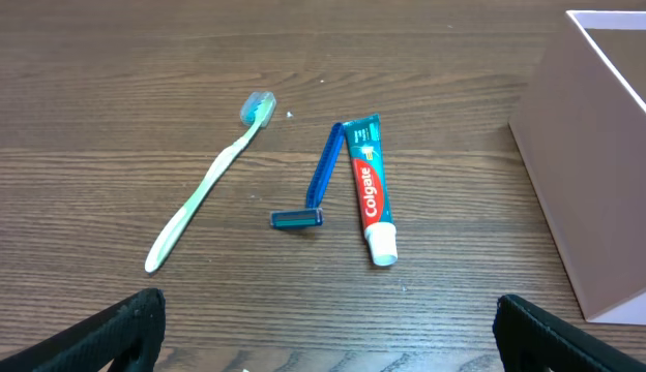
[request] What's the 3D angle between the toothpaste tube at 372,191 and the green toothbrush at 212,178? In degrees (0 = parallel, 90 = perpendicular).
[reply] 24°
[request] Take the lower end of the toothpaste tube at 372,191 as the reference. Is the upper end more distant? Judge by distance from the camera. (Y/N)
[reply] Y
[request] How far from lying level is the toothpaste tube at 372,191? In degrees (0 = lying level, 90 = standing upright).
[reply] 1°
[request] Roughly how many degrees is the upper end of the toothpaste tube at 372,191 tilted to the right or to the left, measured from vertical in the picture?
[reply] 9° left
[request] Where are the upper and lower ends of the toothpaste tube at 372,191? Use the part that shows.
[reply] 360,117 and 385,265
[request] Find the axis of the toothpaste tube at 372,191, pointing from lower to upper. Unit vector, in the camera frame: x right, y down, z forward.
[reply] [-0.04, -0.77, 0.64]
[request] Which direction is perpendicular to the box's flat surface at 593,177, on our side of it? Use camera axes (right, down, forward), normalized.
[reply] [-1.00, -0.04, 0.08]
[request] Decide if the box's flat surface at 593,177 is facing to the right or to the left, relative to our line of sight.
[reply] left
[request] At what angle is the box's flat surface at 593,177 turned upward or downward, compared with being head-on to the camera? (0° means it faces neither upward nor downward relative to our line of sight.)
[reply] 5° up
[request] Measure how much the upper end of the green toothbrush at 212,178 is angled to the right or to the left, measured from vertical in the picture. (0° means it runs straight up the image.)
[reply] 36° right
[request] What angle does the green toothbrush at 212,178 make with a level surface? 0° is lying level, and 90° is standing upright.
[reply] 3°
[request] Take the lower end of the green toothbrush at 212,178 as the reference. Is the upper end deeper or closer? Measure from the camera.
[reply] deeper
